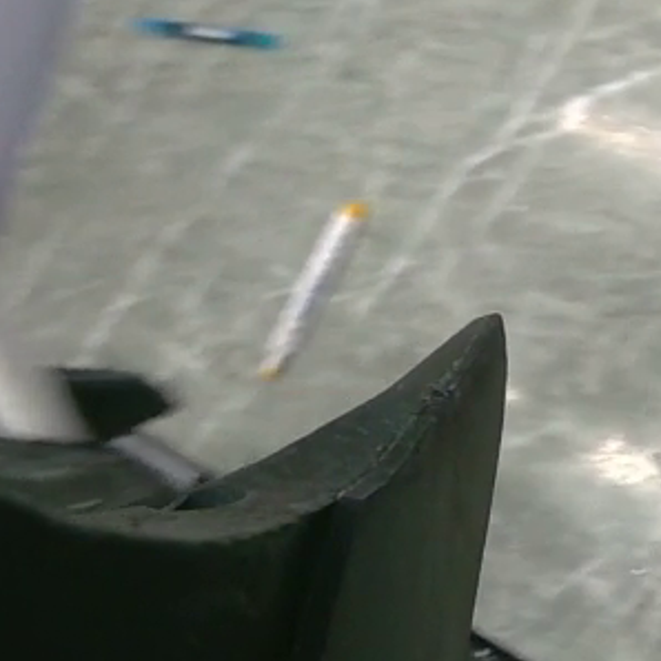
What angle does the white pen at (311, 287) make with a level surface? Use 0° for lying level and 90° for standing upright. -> 1°
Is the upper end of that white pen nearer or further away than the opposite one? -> Nearer
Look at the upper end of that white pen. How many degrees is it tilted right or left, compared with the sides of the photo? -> 27° right
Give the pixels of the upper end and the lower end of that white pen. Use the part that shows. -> (354, 200) and (265, 378)
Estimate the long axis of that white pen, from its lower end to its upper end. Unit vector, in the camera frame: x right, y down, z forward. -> [0.41, -0.85, -0.32]
